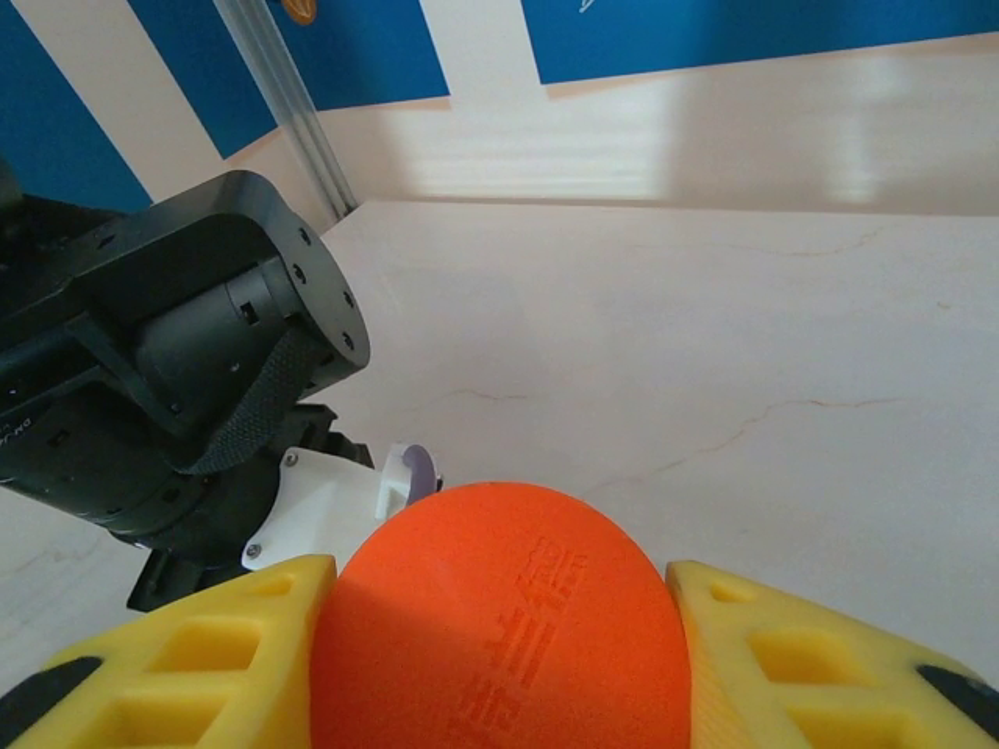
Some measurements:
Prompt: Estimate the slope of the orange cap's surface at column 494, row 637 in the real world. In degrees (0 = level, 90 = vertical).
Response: 27°

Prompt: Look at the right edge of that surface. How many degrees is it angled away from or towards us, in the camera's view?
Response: away by 2°

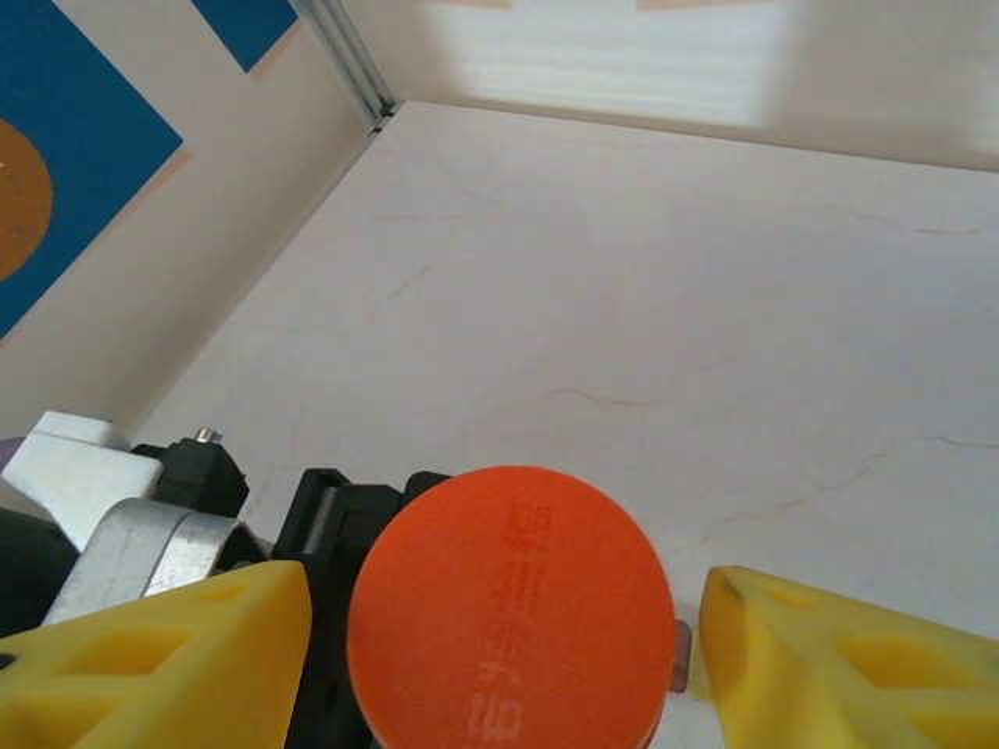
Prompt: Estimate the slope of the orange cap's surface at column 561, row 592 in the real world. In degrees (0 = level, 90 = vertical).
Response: 12°

